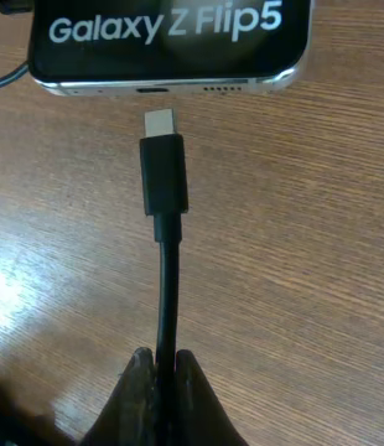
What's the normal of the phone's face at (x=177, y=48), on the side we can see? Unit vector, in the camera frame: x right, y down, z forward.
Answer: x=-0.24, y=-0.06, z=-0.97
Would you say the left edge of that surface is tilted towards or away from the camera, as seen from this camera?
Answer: away
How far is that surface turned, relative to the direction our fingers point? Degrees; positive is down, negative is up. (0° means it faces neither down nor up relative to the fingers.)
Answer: -28
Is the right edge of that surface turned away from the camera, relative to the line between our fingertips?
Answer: no
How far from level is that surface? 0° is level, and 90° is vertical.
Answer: 7 degrees
